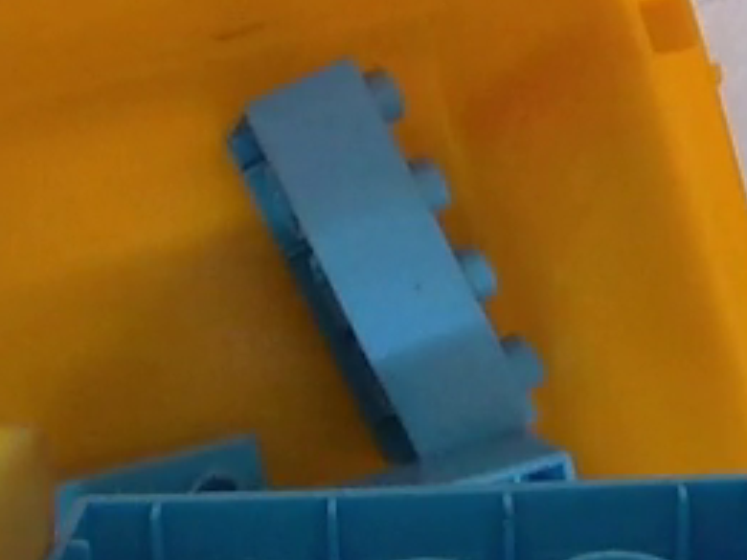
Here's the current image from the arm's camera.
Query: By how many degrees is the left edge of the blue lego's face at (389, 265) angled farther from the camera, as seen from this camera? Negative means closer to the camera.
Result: -11
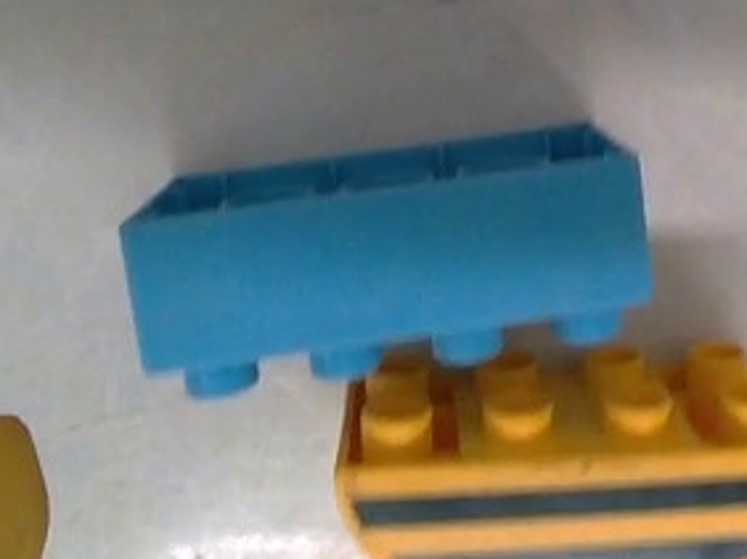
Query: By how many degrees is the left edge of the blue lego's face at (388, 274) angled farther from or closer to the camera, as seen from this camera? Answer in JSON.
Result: {"direction": "farther", "degrees": 1}
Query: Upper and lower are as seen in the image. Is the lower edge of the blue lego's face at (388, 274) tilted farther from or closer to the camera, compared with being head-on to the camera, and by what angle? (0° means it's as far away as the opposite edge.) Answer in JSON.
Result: {"direction": "farther", "degrees": 16}
